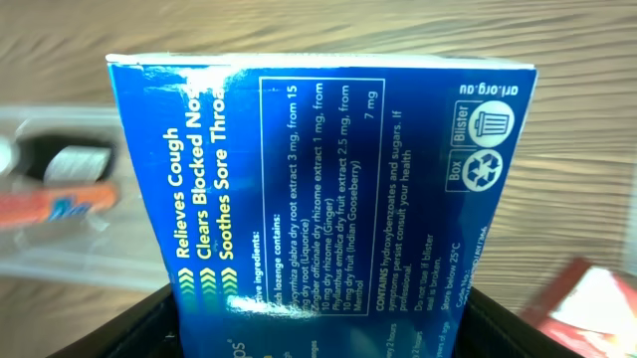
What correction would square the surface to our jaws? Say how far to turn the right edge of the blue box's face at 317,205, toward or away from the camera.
Turn it 1° toward the camera
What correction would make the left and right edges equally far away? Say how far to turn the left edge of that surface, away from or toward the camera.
0°
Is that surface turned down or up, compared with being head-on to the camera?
Down
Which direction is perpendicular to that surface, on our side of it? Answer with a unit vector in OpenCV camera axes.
x=0.01, y=0.33, z=-0.94
